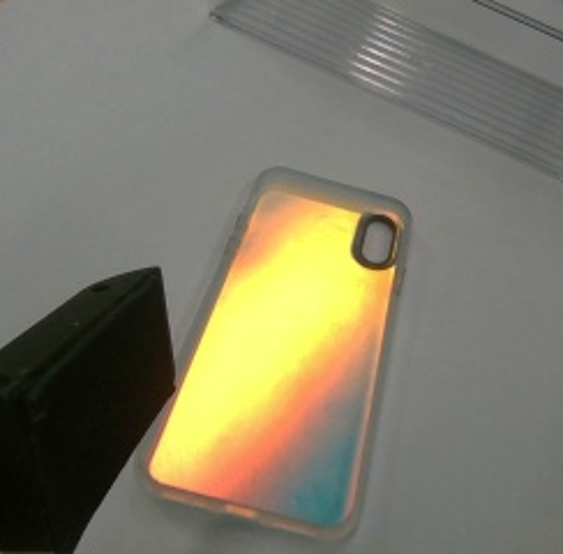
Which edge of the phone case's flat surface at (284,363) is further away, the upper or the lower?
Upper
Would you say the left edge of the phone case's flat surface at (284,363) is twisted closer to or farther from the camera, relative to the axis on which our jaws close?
Closer
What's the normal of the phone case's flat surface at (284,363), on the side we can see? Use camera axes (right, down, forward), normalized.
(0.08, -0.54, -0.84)
